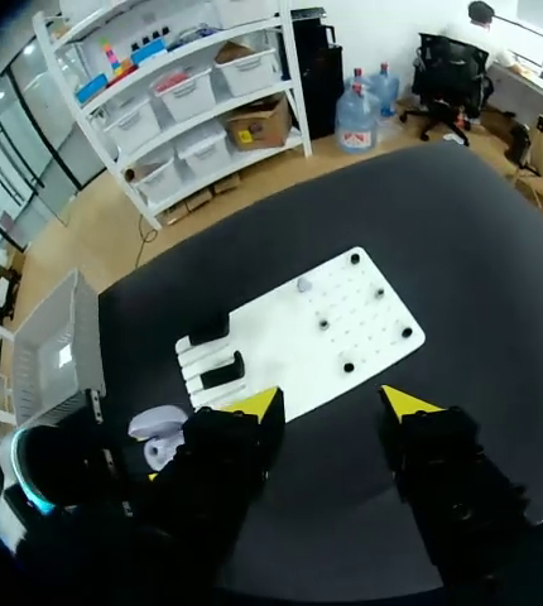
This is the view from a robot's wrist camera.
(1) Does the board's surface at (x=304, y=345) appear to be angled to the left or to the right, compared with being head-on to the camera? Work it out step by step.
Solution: Normal (right, down, forward): [-0.27, -0.41, -0.87]
Result: To the left
